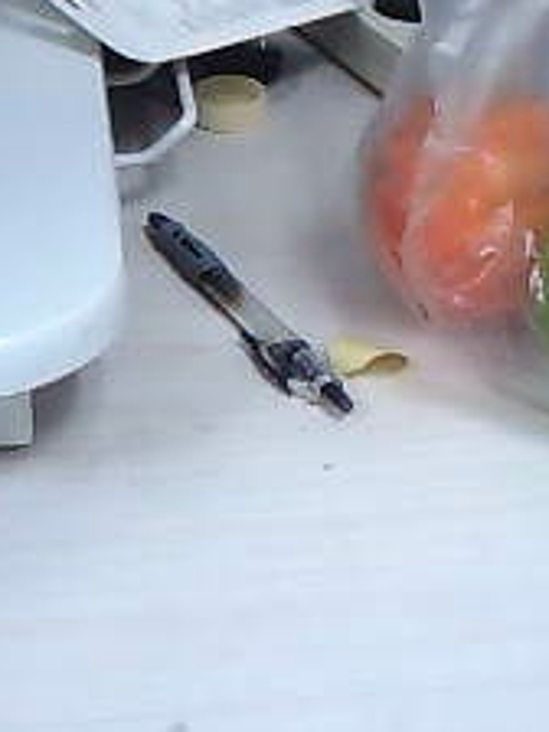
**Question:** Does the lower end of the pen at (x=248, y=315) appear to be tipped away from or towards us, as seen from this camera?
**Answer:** towards

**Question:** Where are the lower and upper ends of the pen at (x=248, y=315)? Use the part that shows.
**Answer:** (x=346, y=414) and (x=149, y=216)

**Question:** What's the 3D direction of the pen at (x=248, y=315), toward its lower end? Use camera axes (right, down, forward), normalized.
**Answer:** [0.48, 0.49, -0.72]

